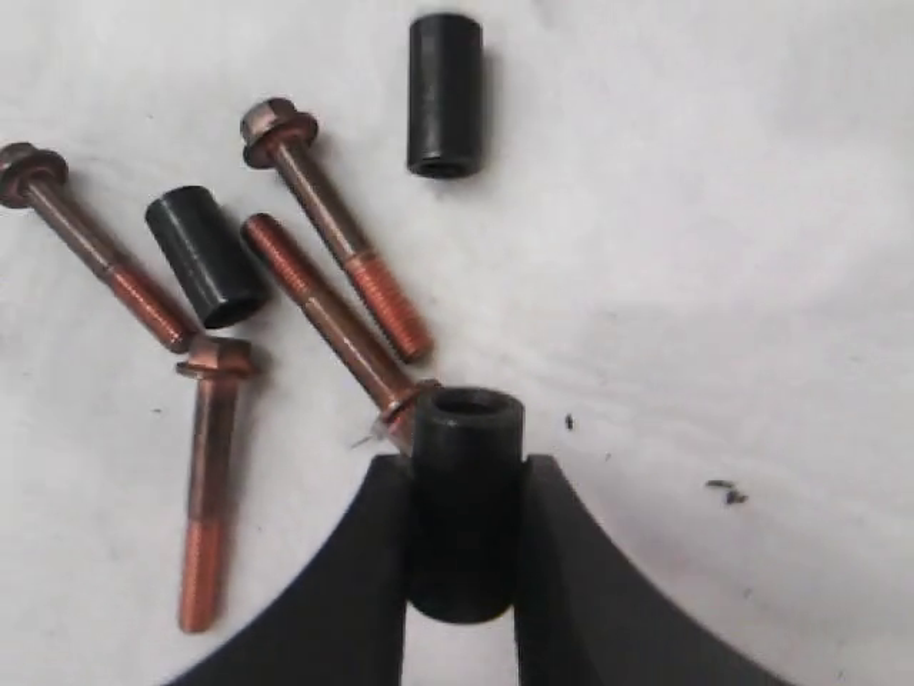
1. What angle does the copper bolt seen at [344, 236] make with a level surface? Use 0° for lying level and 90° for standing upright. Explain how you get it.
Ends: upper [257, 104]; lower [423, 357]
Axis, lower to upper (right, down, forward): [-0.55, -0.82, 0.13]
Up: [-0.26, -0.01, -0.97]
Result: 1 degree
